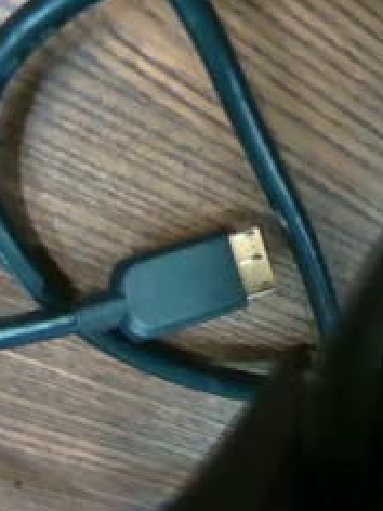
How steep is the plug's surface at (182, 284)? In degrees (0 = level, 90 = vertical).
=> 17°.
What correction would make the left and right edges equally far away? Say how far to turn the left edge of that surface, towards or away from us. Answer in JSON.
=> {"turn": "towards", "degrees": 1}
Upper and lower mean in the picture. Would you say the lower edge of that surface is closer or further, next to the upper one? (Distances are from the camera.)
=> Further.
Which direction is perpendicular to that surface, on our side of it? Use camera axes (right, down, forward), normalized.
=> [-0.01, 0.18, -0.98]
